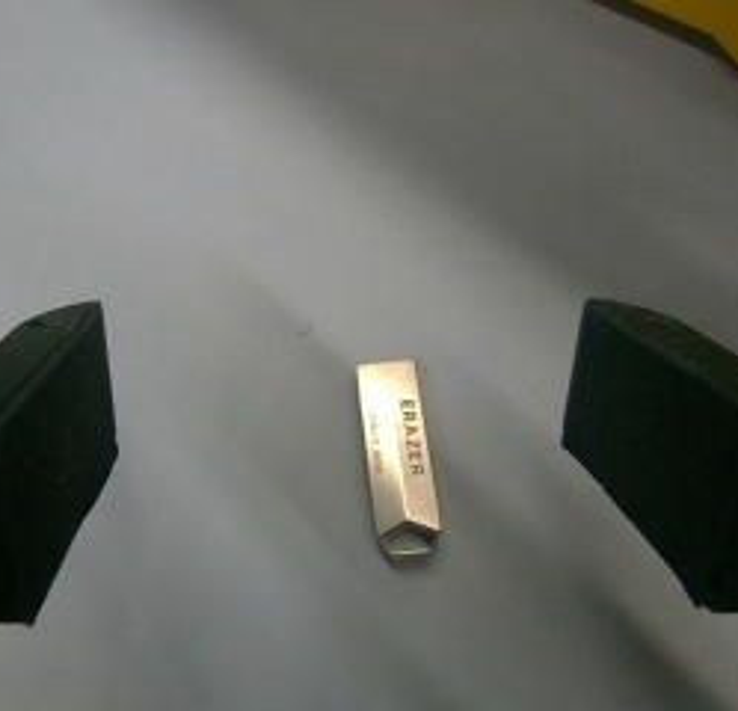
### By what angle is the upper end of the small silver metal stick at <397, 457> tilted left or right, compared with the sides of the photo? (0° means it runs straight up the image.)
8 deg left

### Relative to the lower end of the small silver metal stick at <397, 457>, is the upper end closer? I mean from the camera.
no

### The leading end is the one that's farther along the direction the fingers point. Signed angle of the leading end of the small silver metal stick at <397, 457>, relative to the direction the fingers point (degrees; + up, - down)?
44

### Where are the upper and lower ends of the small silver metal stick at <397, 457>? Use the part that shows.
<384, 361> and <410, 556>

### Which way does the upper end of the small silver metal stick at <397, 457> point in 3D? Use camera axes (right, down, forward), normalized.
(-0.11, -0.88, 0.45)

